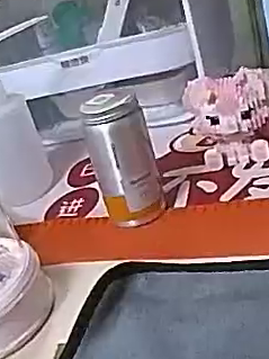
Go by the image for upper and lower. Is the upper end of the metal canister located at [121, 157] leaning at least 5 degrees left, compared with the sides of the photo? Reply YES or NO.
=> YES
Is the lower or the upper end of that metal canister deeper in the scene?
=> lower
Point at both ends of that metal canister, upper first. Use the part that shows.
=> [106, 90] and [138, 224]
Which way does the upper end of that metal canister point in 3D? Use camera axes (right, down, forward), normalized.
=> [-0.24, -0.89, -0.38]
